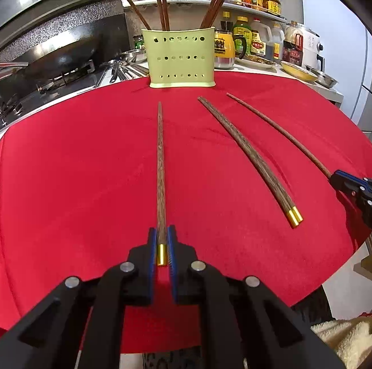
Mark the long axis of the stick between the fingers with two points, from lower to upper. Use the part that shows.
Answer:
[161, 265] and [159, 102]
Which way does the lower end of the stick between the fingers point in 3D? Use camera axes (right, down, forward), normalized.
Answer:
x=0.10, y=0.77, z=-0.63
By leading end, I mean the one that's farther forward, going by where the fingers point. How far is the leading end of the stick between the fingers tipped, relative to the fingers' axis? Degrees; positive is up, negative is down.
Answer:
37
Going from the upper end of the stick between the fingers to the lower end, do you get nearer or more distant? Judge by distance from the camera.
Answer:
nearer
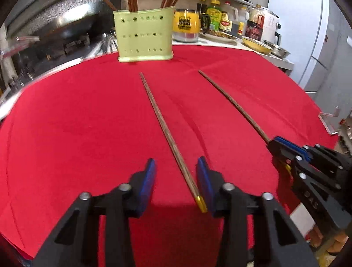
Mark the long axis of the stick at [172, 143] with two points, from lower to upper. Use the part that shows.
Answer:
[205, 212] and [140, 72]
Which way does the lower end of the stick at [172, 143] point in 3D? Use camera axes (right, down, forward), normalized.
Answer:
x=0.38, y=0.74, z=-0.56
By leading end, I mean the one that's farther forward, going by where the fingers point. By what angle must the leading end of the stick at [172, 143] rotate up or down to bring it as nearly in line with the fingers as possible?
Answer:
turn it down by 35°
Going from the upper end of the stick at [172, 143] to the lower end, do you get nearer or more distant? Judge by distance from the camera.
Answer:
nearer
